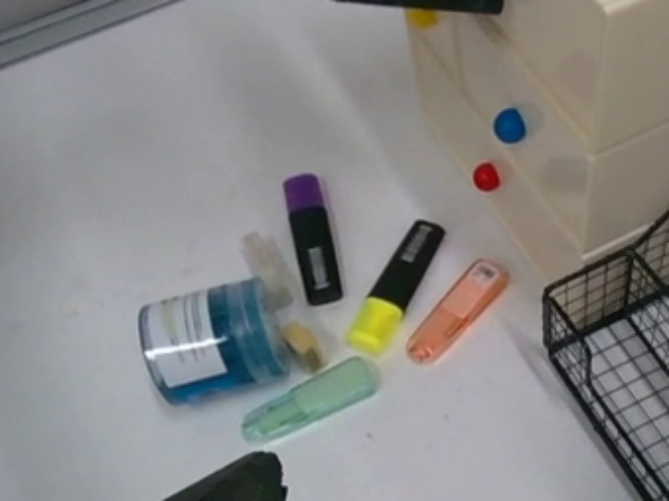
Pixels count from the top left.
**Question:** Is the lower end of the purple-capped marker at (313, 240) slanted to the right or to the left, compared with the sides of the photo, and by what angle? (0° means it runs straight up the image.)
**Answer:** to the right by 12°

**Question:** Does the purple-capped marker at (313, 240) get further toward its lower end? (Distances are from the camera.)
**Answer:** nope

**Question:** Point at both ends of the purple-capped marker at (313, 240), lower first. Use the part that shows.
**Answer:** (326, 303) and (299, 175)

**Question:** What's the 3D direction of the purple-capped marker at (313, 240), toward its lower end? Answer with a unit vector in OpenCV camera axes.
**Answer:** x=0.16, y=0.80, z=-0.58

